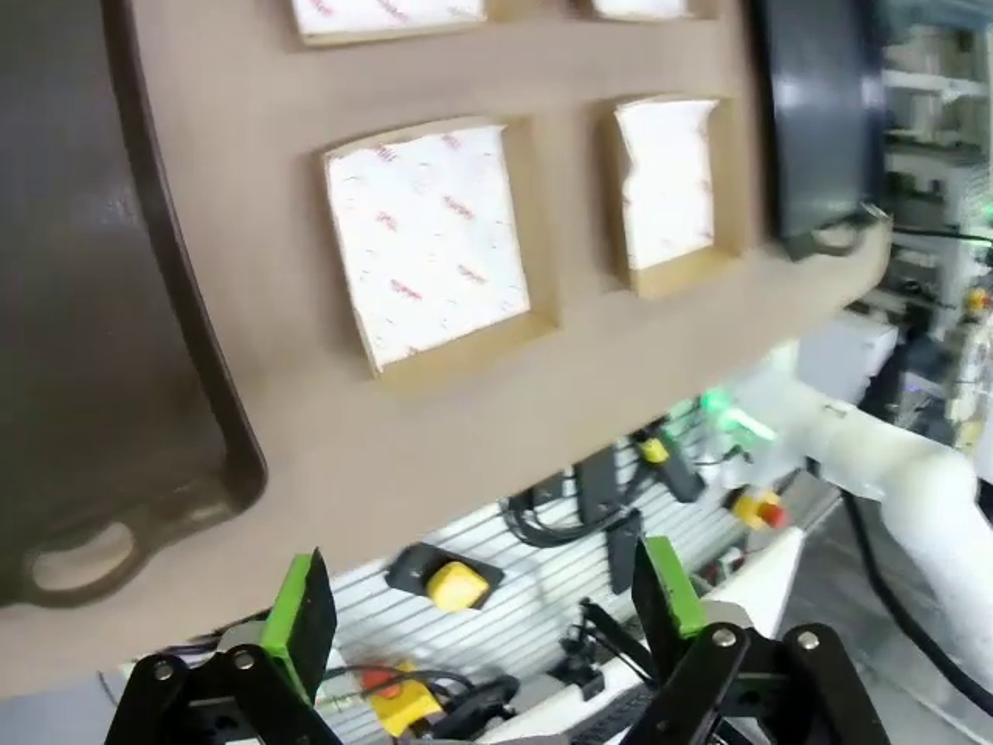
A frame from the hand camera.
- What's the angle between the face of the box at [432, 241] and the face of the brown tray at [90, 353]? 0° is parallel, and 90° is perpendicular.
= 2 deg
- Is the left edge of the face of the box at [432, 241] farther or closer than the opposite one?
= closer
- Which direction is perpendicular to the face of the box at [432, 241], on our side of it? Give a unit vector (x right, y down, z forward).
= (0.51, 0.32, -0.80)
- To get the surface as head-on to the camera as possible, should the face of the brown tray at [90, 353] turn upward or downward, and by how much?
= turn it 18 deg upward
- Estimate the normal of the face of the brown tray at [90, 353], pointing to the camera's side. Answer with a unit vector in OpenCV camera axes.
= (0.48, 0.33, -0.81)
